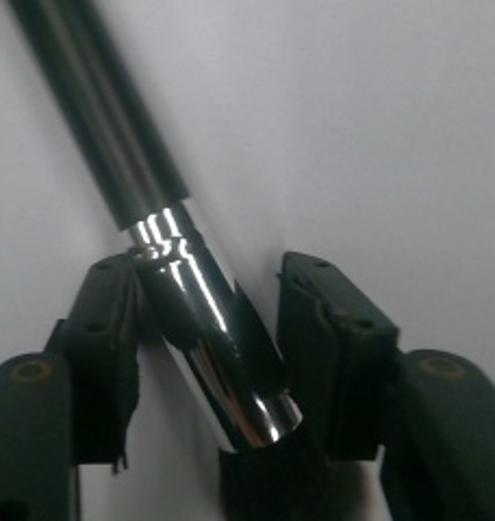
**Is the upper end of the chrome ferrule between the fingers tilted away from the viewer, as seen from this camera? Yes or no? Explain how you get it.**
Ends: upper (x=153, y=213); lower (x=268, y=444)
Axis, lower to upper (right, down, forward): (-0.43, -0.90, -0.11)
Result: no

